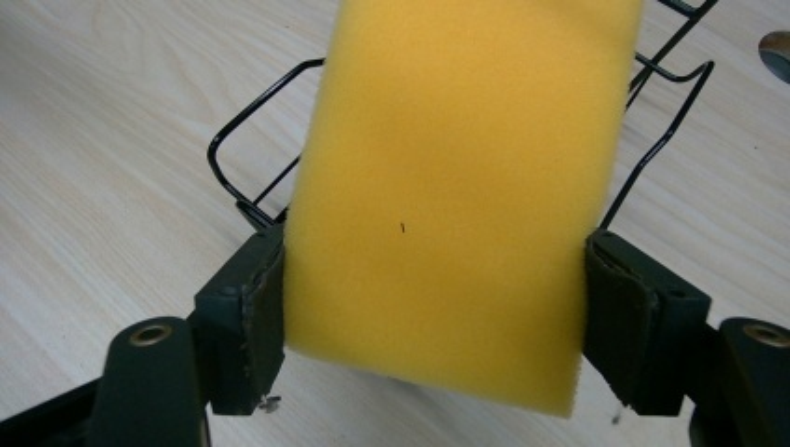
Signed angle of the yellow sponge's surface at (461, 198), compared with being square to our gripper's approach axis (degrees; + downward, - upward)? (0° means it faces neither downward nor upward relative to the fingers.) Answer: -18
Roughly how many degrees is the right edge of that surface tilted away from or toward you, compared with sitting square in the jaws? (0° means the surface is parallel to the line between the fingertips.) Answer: 2 degrees toward me.
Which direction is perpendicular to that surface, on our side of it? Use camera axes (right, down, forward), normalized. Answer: x=-0.02, y=-0.01, z=-1.00
